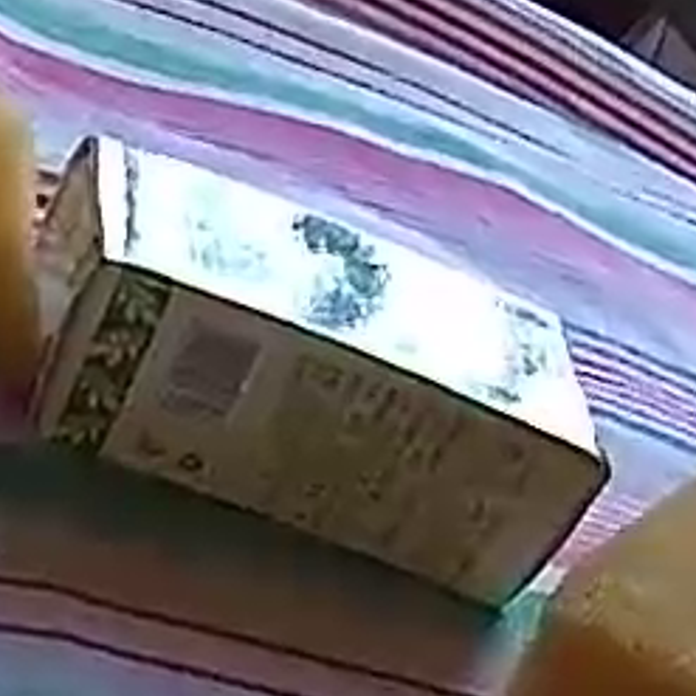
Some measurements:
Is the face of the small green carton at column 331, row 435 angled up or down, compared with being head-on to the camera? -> down
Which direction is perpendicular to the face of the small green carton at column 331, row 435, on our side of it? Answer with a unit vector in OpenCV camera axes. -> [0.13, 0.51, -0.85]
